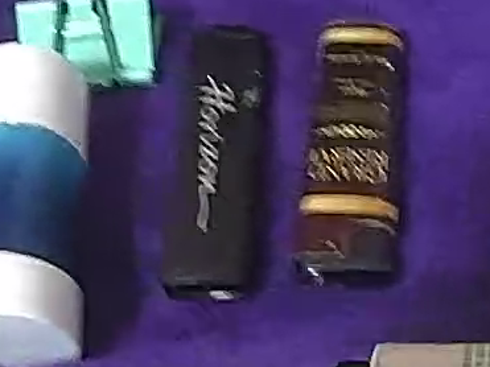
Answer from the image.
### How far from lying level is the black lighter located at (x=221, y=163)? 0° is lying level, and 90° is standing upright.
0 degrees

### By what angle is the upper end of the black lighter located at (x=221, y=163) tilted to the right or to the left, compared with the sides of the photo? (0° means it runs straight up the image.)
7 degrees right

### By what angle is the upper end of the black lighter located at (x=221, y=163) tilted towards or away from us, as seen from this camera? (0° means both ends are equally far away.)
35 degrees away

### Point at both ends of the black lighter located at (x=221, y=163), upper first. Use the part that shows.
(x=240, y=26) and (x=206, y=301)

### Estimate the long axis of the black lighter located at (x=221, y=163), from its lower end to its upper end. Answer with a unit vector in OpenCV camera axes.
[0.08, -0.84, 0.54]

